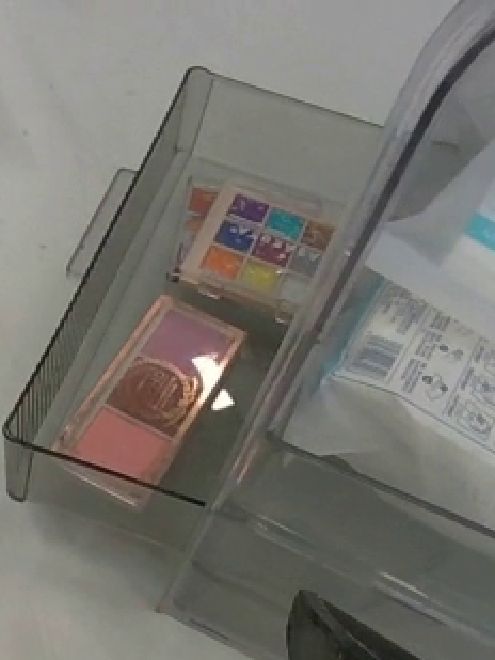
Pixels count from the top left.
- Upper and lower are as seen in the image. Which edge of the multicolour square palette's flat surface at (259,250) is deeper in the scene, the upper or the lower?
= Upper
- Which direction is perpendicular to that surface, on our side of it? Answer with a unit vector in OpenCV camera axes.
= x=0.21, y=-0.62, z=-0.75
